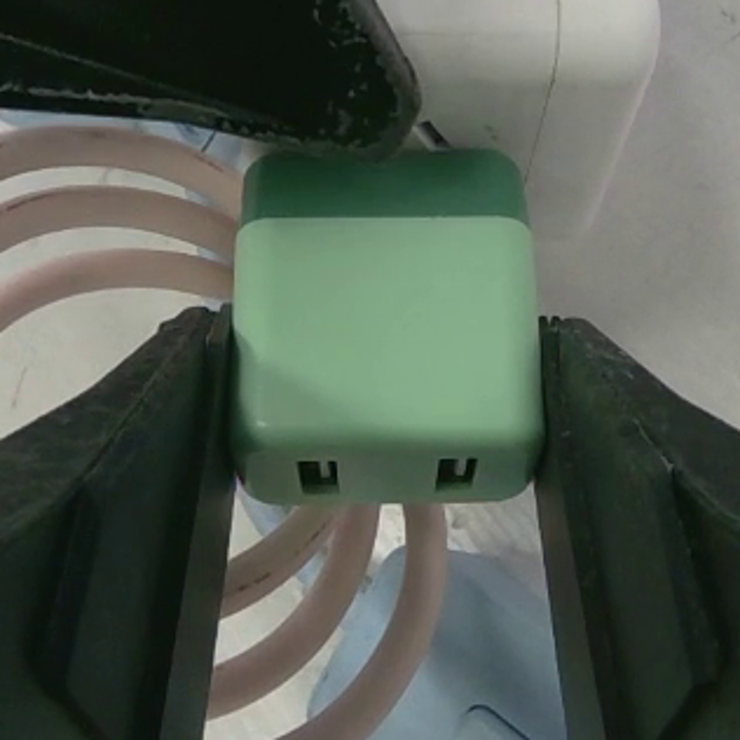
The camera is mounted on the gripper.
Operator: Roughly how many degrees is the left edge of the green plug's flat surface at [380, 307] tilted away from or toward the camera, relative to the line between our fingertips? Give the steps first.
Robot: Normal (right, down, forward): (-0.03, -0.35, -0.94)
Line between the fingertips: (1.00, 0.00, -0.03)
Result: 0°
